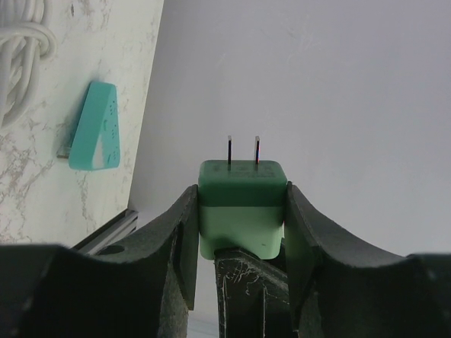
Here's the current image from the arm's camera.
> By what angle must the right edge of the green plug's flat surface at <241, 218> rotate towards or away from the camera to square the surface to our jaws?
turn it towards the camera by 6 deg
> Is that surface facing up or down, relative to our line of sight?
down
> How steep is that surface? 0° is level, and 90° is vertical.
78 deg
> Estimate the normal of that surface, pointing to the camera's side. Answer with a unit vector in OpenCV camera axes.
x=0.04, y=0.43, z=-0.90
